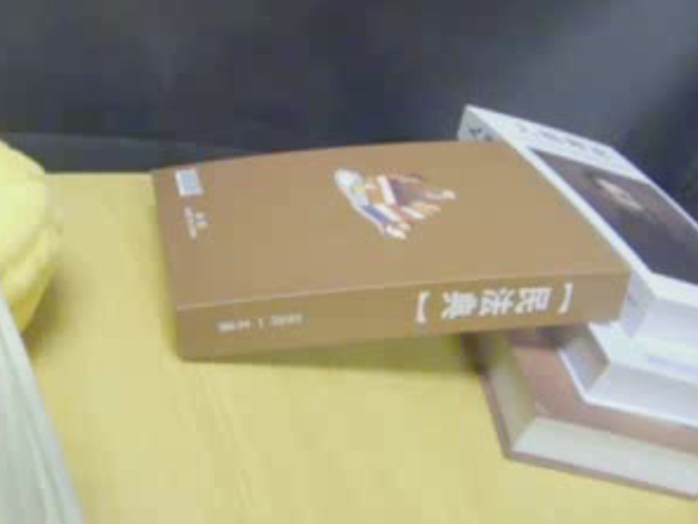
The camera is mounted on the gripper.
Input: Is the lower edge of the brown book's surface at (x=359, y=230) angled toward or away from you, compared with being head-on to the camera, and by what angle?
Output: 56° toward
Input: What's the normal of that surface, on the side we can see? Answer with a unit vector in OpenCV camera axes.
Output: (0.01, -0.80, -0.60)
